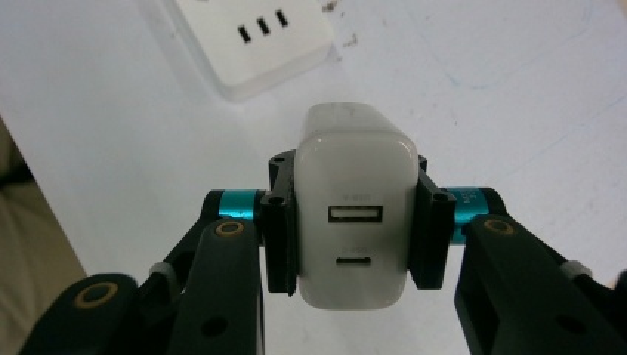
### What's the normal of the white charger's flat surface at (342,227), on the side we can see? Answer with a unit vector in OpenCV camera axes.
x=0.02, y=0.27, z=-0.96

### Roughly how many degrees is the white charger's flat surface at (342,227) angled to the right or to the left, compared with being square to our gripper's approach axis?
To the right by 1 degree.

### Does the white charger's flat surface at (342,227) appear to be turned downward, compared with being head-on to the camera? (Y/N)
Y

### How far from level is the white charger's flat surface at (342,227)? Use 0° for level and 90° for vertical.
24 degrees.

